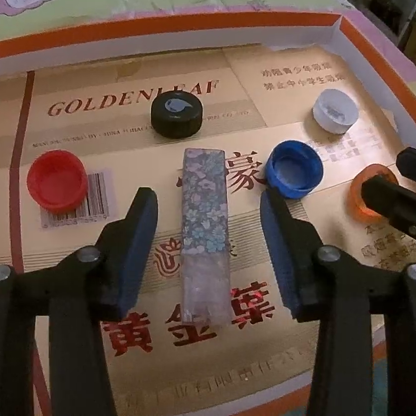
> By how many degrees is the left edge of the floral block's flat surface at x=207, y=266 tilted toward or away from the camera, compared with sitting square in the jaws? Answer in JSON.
{"direction": "toward", "degrees": 10}
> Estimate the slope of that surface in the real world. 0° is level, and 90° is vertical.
8 deg
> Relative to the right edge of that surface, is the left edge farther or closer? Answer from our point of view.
closer
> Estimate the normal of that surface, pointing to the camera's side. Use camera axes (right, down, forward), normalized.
[0.19, -0.31, -0.93]
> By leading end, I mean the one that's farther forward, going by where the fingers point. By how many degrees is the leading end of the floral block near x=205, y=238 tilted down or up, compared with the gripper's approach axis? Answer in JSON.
{"direction": "up", "degrees": 38}
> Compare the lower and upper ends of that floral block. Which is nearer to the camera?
lower
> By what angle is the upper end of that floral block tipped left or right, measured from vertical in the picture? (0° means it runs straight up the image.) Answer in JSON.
{"direction": "none", "degrees": 0}
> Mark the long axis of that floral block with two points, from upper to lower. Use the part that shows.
x=205, y=148 and x=205, y=327
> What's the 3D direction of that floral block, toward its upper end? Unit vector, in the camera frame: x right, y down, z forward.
[0.00, -0.94, 0.33]
